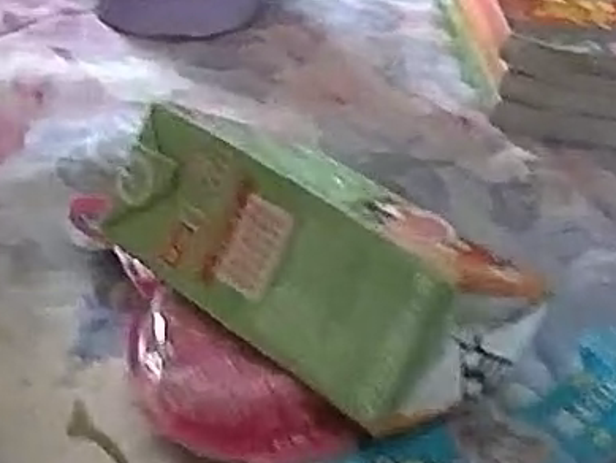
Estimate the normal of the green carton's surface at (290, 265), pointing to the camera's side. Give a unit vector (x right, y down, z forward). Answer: x=-0.53, y=-0.16, z=-0.83
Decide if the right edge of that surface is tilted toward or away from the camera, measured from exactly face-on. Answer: toward
